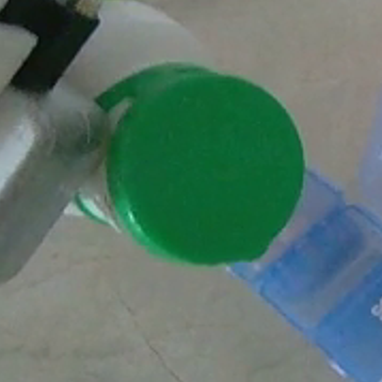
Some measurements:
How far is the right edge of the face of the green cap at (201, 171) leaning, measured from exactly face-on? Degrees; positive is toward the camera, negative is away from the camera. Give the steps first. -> Normal (right, down, forward): [0.43, 0.11, -0.89]
Result: -26
